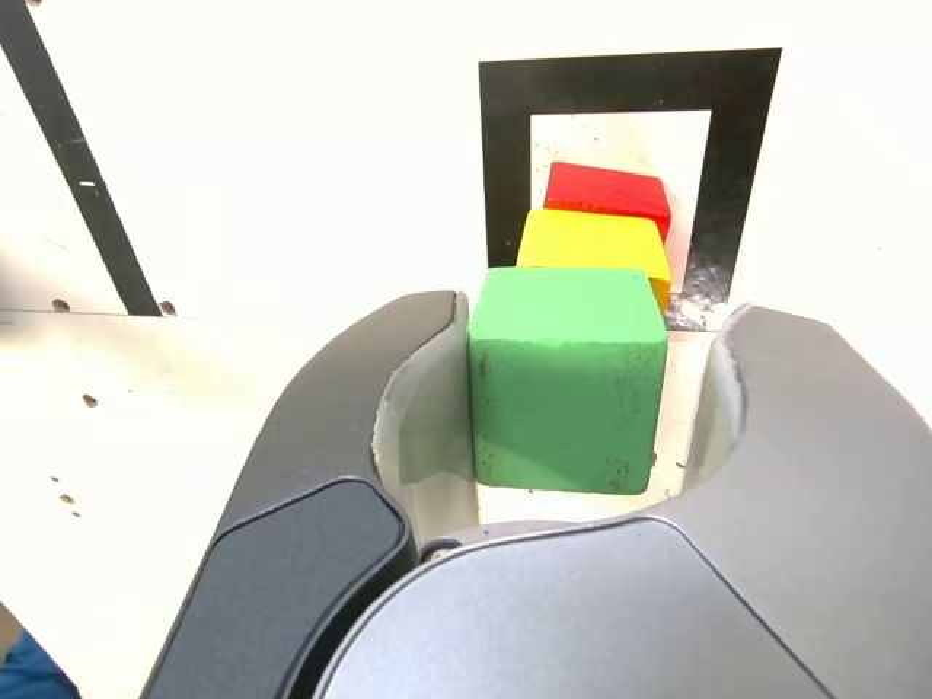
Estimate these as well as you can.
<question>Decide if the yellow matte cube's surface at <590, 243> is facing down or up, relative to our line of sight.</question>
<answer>Up</answer>
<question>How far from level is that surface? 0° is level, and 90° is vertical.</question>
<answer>87°</answer>
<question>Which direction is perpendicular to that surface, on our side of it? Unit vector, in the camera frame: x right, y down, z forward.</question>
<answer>x=-0.03, y=-0.80, z=-0.60</answer>
